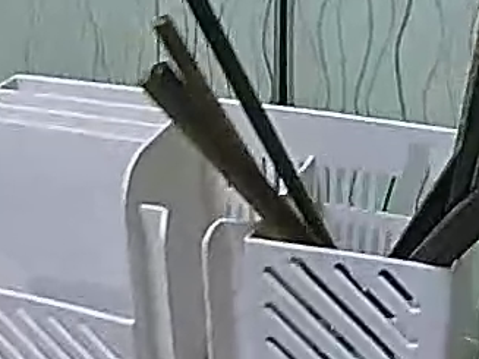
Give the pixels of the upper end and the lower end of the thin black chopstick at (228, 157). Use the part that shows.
(150, 68) and (307, 245)

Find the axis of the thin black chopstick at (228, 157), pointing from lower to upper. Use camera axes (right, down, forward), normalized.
[-0.57, -0.63, -0.53]

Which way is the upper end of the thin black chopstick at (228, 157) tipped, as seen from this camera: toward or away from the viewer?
toward

